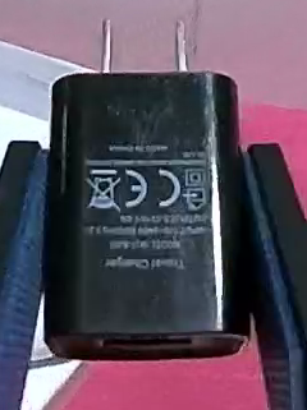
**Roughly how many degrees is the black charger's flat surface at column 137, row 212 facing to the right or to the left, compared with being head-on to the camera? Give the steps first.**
Normal (right, down, forward): x=0.00, y=-0.30, z=-0.95
Result: 1° left.

